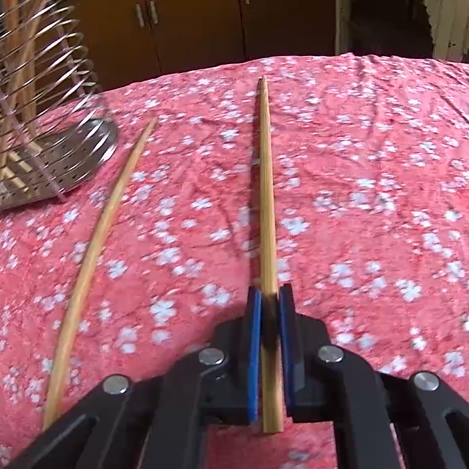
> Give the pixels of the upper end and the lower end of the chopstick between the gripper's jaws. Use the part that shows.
(263, 76) and (273, 432)
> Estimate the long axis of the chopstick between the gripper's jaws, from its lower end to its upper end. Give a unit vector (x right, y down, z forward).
[0.05, -0.80, 0.60]
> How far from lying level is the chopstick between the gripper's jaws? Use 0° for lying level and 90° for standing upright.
0 degrees
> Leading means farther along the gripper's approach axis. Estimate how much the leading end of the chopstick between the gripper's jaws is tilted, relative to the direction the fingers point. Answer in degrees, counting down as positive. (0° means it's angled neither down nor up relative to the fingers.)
-36
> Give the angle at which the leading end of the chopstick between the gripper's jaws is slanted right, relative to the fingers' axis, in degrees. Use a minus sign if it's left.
-2
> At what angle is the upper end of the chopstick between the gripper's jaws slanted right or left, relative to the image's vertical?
2 degrees left
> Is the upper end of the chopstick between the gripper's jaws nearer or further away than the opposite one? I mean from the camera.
further away
